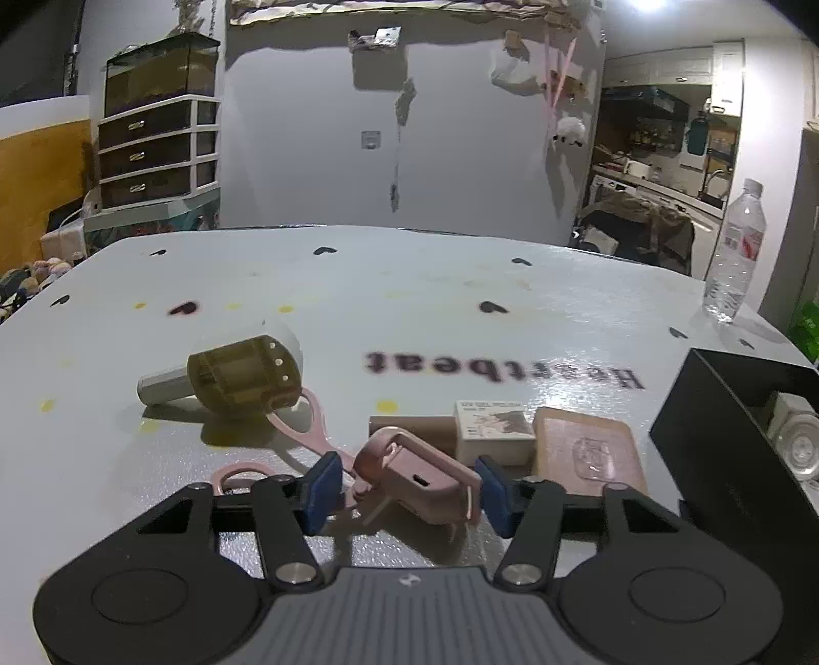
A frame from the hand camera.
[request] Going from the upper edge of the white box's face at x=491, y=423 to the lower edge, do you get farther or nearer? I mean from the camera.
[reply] nearer
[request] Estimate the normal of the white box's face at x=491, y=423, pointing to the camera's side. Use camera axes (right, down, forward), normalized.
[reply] (0.06, -0.86, -0.51)
